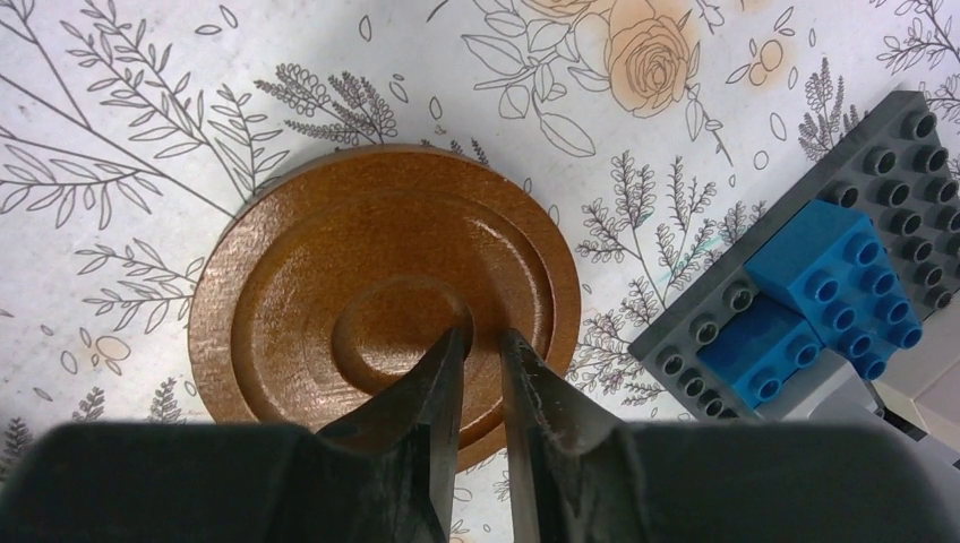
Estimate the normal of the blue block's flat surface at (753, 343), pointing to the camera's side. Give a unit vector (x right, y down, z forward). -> x=-0.68, y=-0.57, z=-0.47
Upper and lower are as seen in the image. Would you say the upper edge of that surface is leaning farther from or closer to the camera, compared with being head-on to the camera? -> Farther.
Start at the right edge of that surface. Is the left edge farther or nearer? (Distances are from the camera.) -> Farther.
